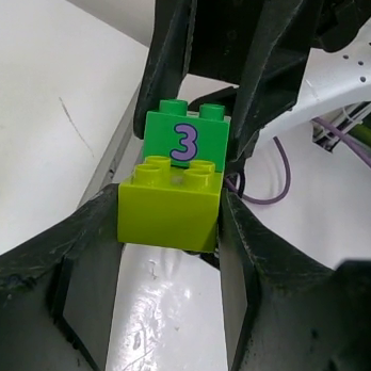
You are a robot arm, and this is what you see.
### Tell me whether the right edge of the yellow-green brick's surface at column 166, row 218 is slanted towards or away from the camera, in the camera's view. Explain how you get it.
Normal (right, down, forward): (-0.10, 0.28, -0.95)
Result: towards the camera

